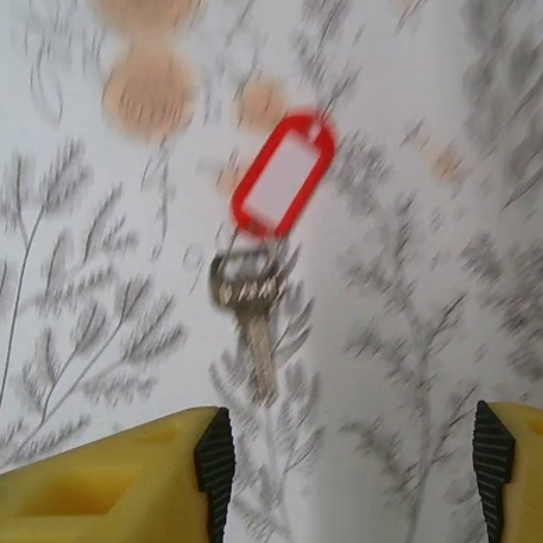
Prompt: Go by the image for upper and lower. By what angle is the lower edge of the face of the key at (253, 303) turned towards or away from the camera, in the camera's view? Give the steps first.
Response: Normal (right, down, forward): x=0.05, y=0.02, z=-1.00
Result: away by 5 degrees

